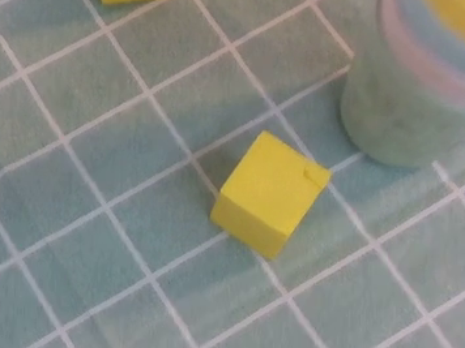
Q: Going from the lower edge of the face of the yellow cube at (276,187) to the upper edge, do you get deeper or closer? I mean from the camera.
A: deeper
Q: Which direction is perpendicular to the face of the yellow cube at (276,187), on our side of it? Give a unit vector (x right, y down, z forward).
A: [0.12, -0.38, -0.92]
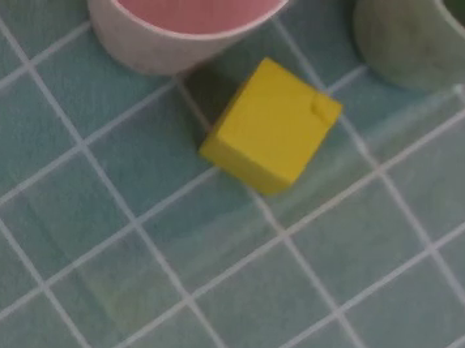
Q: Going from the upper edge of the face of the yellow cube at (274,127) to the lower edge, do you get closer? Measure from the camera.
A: yes
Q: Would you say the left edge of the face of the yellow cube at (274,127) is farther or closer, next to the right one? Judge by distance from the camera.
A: closer
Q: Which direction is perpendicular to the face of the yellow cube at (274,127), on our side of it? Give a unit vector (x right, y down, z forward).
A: [0.20, -0.16, -0.97]
